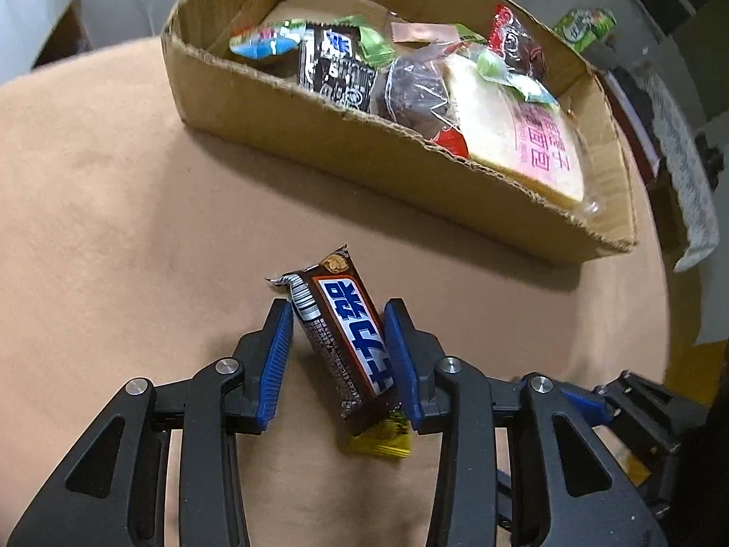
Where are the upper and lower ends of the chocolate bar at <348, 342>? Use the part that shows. <314, 257> and <383, 425>
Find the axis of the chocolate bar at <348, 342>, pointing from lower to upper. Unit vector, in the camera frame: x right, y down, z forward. [-0.37, -0.93, -0.03]
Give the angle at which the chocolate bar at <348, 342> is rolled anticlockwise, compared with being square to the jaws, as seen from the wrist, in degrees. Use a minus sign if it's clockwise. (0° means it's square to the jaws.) 24
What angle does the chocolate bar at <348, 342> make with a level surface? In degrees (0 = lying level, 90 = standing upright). 1 deg
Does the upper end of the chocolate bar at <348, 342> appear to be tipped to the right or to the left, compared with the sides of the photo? To the left
